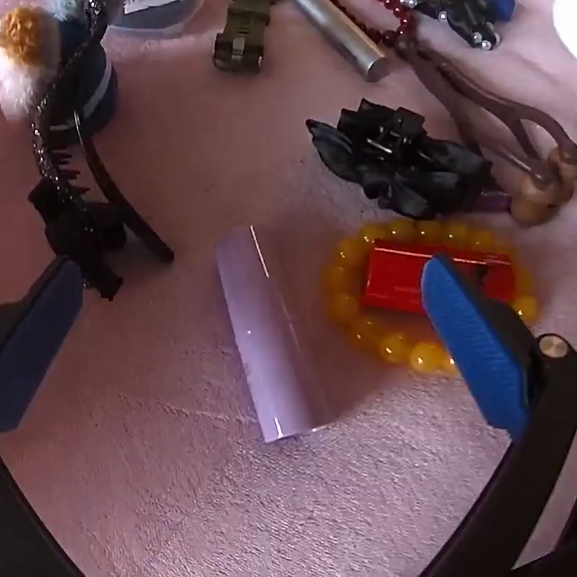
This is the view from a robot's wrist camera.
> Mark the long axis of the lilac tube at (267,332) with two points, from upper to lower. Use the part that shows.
(233,229) and (302,434)
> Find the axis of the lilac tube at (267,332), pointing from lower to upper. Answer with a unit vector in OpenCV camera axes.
[-0.33, -0.88, 0.35]
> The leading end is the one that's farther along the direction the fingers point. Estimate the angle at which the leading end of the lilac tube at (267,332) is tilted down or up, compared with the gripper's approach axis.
32° up
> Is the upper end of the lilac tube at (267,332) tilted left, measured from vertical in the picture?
yes
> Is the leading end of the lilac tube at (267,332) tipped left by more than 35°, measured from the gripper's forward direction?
no
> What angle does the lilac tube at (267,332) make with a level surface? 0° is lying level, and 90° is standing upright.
3°
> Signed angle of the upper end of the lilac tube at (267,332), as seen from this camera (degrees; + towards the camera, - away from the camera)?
-17
